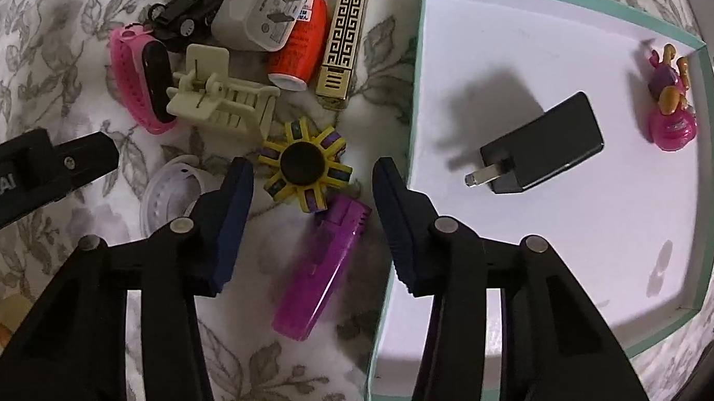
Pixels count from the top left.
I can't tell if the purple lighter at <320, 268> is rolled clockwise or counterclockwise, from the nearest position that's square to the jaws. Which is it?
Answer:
CW
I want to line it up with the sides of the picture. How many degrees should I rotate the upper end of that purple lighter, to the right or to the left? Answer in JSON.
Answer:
{"turn": "left", "degrees": 25}
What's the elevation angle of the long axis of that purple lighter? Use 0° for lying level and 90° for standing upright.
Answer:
1 degree
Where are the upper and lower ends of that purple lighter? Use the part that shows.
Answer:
<351, 198> and <286, 336>
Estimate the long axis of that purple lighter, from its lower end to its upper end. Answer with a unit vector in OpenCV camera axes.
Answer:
(0.37, -0.93, -0.04)
